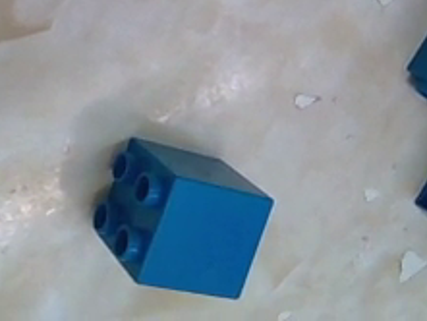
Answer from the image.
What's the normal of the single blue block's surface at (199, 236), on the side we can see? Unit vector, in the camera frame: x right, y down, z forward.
[0.50, 0.37, -0.78]

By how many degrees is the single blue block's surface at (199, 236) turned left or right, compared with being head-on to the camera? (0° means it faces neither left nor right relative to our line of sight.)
33° right

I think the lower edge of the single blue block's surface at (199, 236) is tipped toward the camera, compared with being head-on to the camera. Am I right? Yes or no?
no

